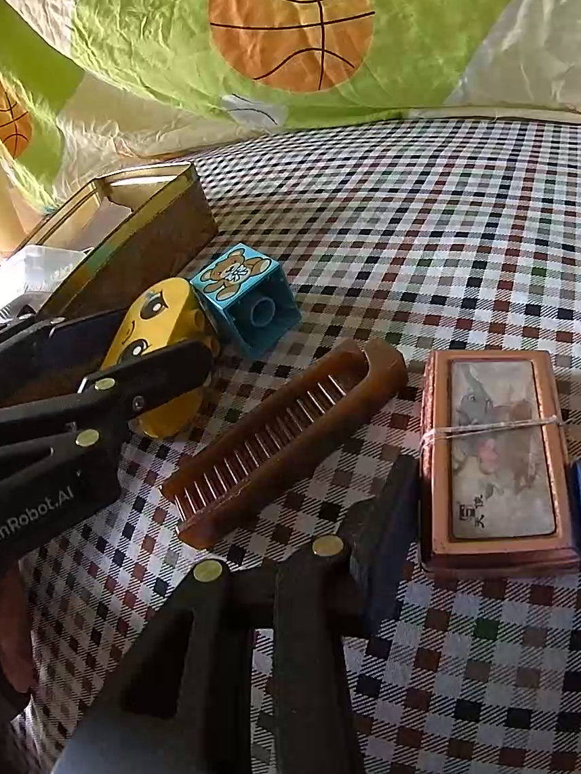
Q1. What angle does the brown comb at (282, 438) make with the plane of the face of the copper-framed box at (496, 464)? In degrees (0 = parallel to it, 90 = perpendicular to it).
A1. 1°

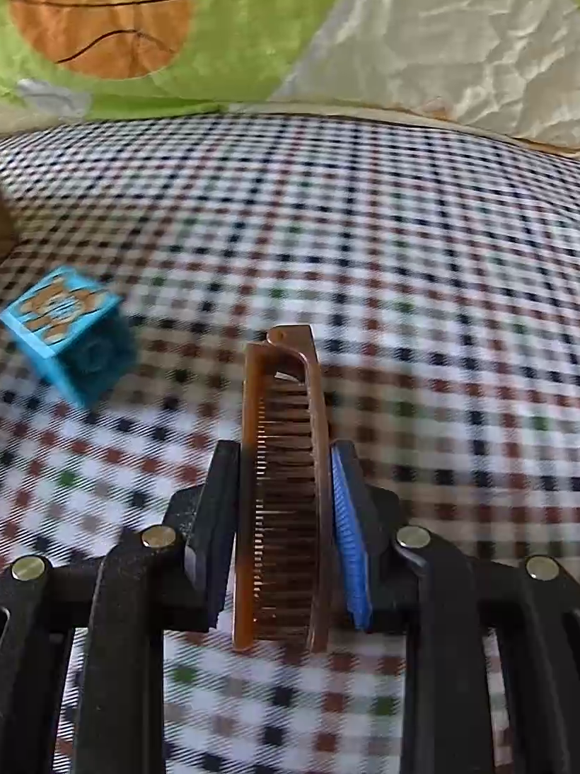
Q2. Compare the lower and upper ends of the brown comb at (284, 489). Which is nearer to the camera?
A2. the lower end

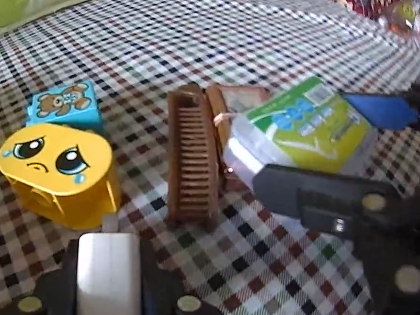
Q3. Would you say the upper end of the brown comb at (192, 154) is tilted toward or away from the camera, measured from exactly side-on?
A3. away from the camera

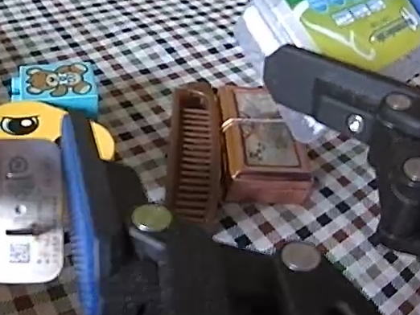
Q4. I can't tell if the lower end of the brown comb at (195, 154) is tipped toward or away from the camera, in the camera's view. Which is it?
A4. toward the camera

